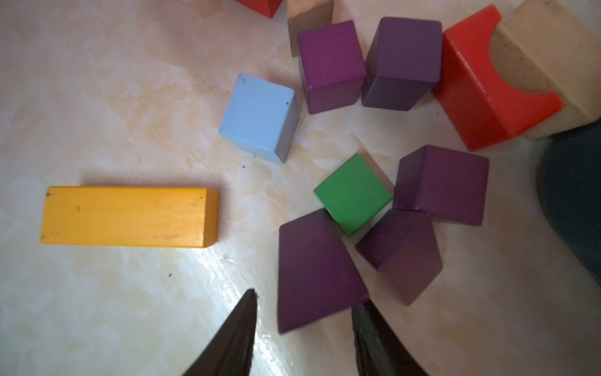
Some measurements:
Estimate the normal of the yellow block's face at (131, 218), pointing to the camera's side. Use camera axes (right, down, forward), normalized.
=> (-0.04, -0.06, -1.00)
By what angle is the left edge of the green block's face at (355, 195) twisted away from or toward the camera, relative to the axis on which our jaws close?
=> 2° away from the camera
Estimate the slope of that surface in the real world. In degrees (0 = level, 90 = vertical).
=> 0°
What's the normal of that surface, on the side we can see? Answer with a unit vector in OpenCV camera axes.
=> (-0.04, -0.08, -1.00)
